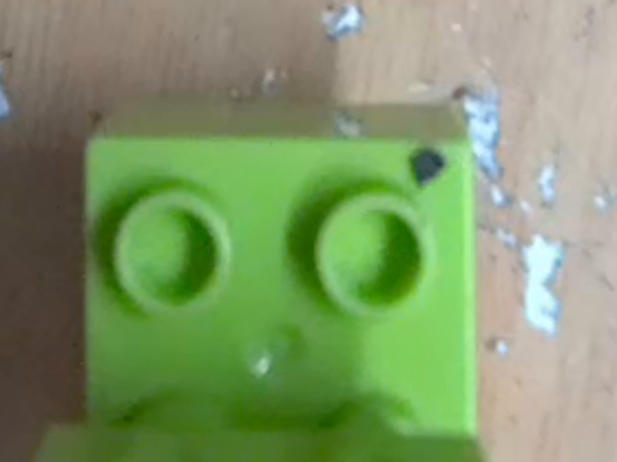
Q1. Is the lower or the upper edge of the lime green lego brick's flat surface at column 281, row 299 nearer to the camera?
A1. upper

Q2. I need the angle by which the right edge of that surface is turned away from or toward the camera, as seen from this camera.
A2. 0°

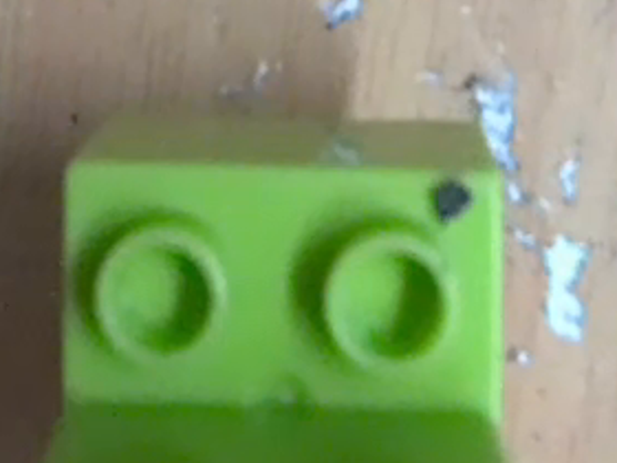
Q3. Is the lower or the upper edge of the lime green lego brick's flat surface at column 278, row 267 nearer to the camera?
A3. upper

